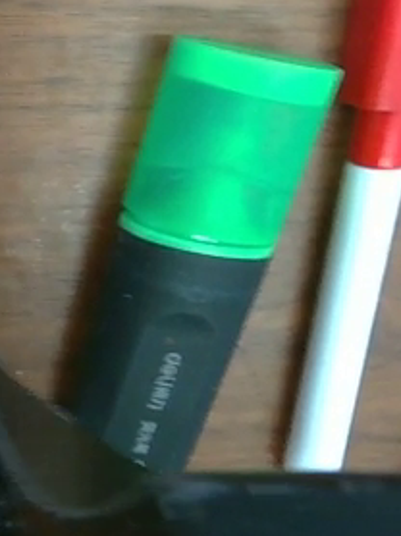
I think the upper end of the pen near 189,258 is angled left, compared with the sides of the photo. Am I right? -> Nope.
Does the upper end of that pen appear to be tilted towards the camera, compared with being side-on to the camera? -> Yep.
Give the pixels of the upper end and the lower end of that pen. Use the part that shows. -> 249,48 and 130,460
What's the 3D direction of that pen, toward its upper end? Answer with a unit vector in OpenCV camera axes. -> x=0.26, y=-0.91, z=-0.32
